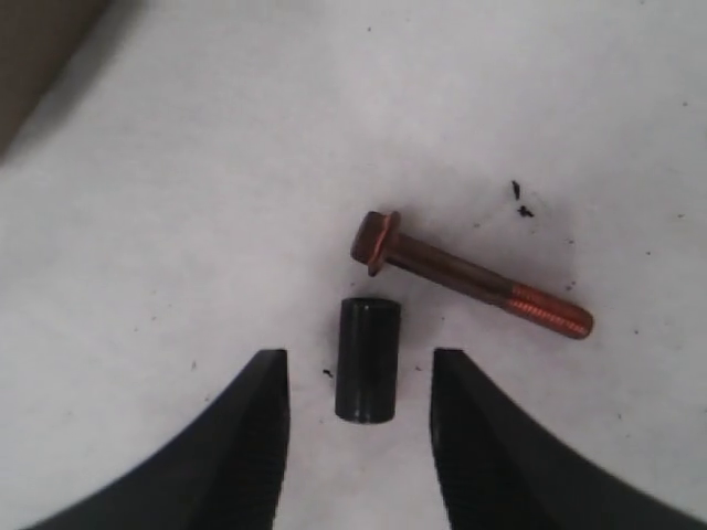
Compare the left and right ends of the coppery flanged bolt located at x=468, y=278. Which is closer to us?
Left.
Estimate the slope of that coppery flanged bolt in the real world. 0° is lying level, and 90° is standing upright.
5°.
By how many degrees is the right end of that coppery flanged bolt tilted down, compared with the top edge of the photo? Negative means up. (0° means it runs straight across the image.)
22
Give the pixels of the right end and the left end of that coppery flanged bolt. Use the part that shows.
x=592, y=329 and x=357, y=233
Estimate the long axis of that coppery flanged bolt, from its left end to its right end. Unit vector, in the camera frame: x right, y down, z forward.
[0.92, 0.37, 0.10]
